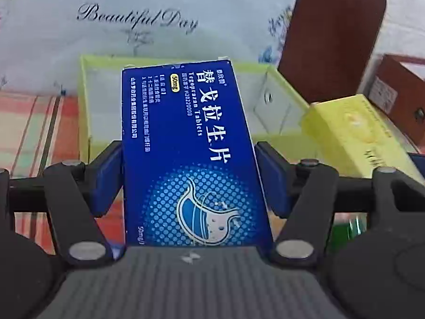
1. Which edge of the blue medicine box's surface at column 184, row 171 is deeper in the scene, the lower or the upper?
upper
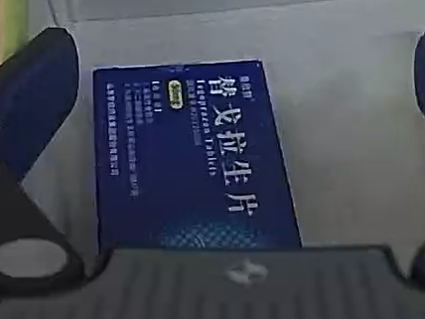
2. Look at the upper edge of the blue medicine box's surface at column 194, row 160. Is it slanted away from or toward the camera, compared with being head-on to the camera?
away
